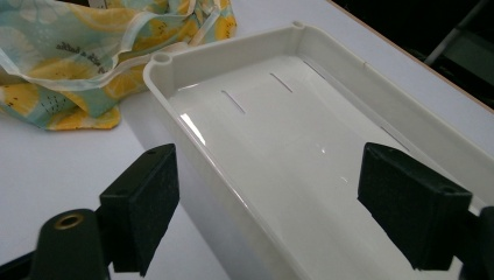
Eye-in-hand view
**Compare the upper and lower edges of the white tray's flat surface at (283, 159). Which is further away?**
Upper

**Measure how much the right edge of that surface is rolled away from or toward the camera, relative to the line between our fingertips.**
11 deg away

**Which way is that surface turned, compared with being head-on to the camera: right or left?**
Right

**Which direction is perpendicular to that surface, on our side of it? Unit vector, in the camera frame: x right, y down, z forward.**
(0.20, -0.58, -0.79)

